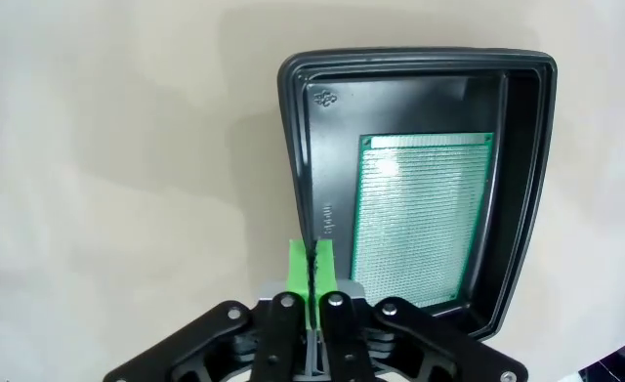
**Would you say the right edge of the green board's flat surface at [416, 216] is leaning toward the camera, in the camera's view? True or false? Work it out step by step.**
Normal (right, down, forward): [0.10, 0.42, -0.90]
Result: False.

